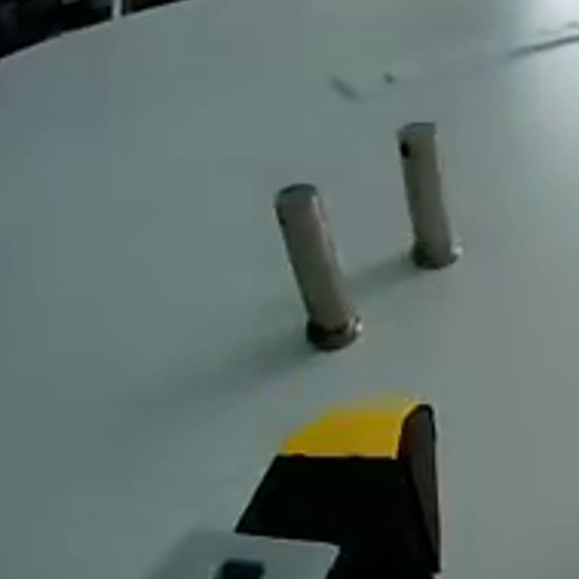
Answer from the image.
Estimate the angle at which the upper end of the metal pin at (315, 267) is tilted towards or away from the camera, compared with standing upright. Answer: 3° away
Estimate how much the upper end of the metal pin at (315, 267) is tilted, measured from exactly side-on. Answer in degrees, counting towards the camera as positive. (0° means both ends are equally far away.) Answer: 31
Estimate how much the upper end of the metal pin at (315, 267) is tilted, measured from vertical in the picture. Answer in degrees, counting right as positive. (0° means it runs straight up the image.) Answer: -16
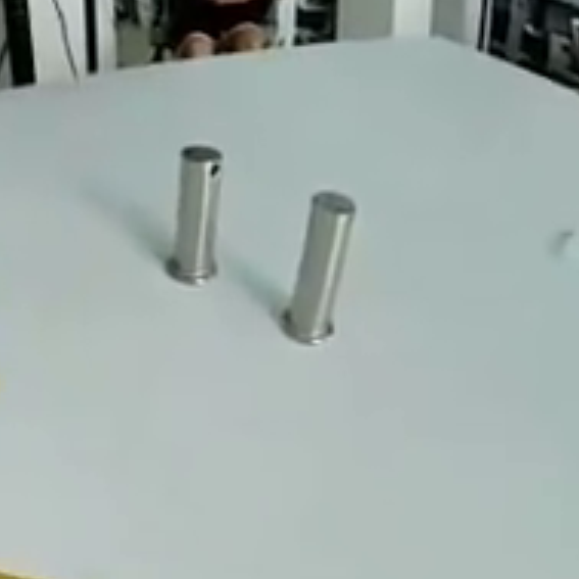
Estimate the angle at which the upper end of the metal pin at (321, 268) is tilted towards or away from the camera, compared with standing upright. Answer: 1° away
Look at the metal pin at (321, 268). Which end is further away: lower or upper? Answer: Lower
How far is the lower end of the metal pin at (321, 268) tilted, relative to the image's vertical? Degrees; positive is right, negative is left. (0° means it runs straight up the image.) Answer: -13
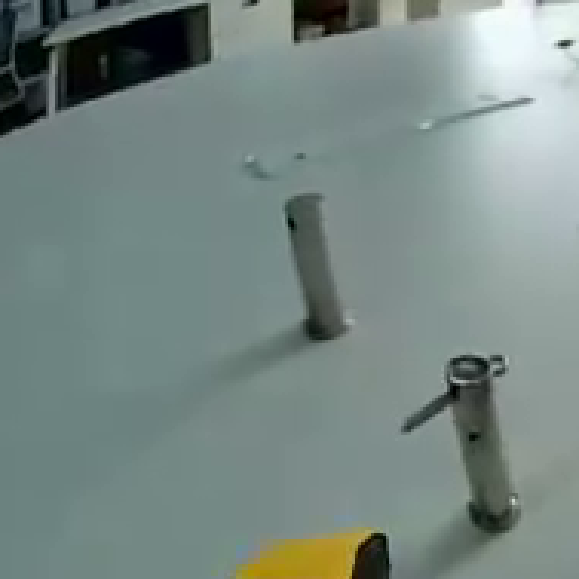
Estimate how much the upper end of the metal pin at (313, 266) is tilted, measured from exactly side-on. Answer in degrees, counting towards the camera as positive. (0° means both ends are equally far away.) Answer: 26
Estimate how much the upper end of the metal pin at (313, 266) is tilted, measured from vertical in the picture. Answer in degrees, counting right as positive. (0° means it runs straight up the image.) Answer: -13
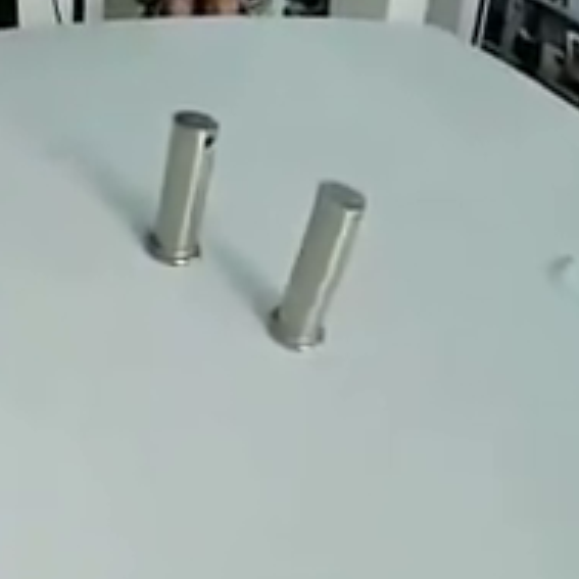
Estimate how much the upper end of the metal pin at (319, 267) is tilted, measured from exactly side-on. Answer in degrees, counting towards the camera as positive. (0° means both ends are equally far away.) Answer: 29
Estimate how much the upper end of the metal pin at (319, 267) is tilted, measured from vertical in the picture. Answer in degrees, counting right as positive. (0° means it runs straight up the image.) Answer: 20
